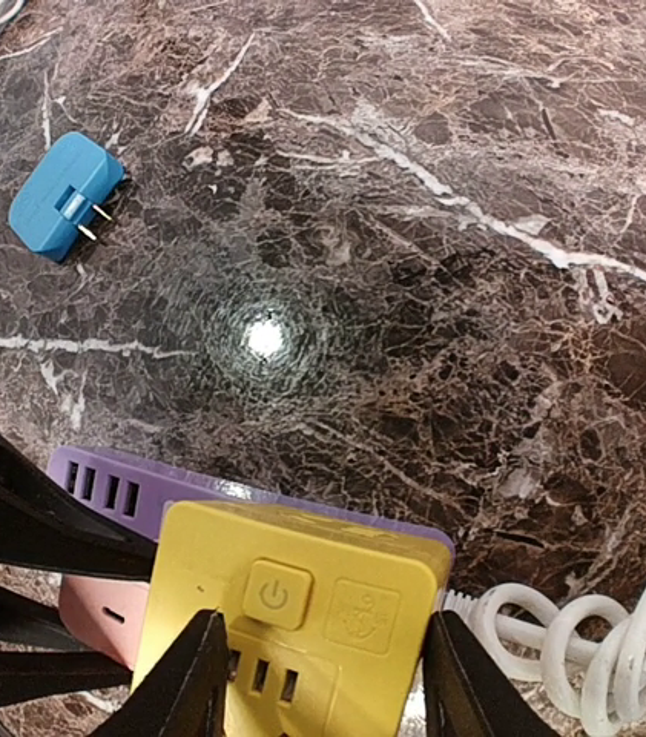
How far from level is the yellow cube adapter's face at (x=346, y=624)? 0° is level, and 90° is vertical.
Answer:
0°
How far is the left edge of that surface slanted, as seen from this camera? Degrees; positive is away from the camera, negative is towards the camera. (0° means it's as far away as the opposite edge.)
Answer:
15
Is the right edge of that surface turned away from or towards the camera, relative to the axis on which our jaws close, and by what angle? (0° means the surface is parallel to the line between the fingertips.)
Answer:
16° towards
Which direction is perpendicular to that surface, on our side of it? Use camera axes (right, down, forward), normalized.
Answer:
x=-0.29, y=-0.19, z=-0.94
